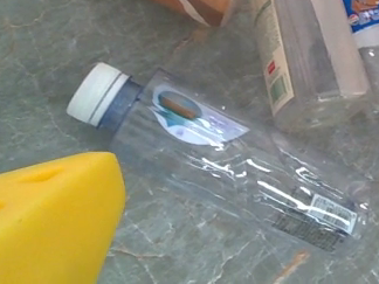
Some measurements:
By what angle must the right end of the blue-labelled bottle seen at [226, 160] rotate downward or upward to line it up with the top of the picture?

turn it up by 26°

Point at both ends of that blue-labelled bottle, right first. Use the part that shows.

[367, 229] and [79, 86]

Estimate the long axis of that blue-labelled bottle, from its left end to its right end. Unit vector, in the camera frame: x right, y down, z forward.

(0.88, 0.47, 0.05)

